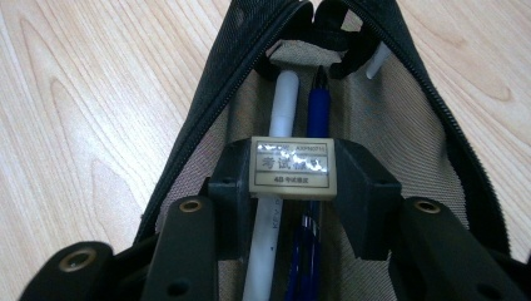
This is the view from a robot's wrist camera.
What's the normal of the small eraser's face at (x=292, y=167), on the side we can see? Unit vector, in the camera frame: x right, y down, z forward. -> x=0.00, y=-0.31, z=-0.95
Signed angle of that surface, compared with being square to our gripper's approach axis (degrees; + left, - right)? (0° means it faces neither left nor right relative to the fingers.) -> 1
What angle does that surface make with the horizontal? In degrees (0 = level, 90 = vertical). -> 6°.
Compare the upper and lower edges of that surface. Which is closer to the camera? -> The lower edge.
